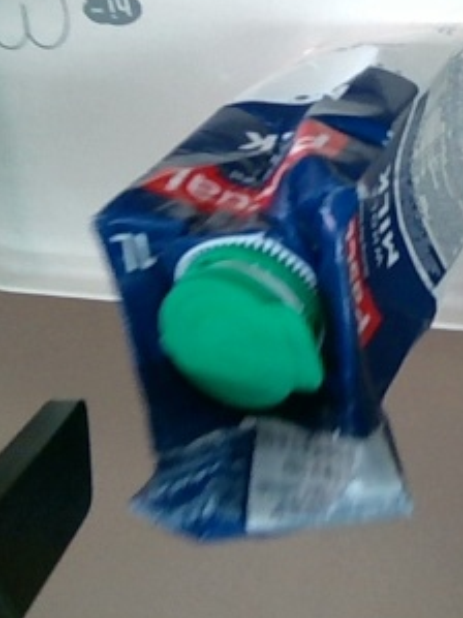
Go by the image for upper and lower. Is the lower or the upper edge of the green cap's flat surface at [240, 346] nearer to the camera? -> upper
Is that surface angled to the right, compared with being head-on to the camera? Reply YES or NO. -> NO
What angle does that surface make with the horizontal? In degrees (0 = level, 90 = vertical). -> 3°
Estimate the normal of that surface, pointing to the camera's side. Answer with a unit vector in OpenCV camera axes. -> x=-0.38, y=0.52, z=-0.77
